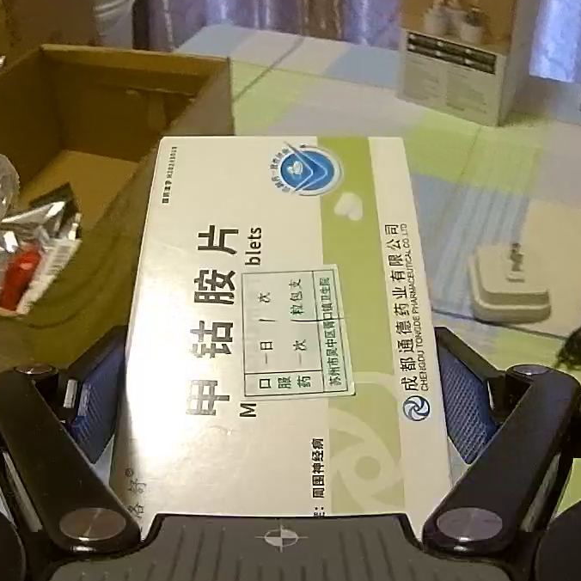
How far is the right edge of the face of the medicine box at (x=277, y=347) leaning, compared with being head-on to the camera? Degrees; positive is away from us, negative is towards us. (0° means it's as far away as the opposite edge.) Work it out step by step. Normal (right, down, forward): x=0.00, y=-0.52, z=-0.85
Result: -1
